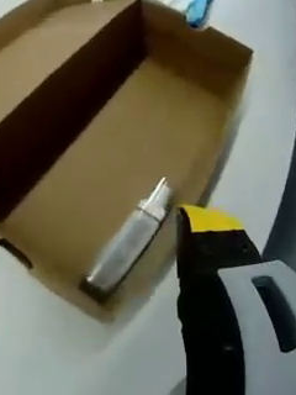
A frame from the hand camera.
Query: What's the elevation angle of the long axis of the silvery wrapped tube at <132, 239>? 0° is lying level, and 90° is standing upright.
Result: 4 degrees
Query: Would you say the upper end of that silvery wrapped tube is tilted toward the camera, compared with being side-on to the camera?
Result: no
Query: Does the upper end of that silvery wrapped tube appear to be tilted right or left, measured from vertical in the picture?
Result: right
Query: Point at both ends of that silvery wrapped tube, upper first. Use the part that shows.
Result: <170, 180> and <89, 295>
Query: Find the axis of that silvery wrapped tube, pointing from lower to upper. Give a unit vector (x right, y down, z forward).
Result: (0.49, -0.78, 0.38)
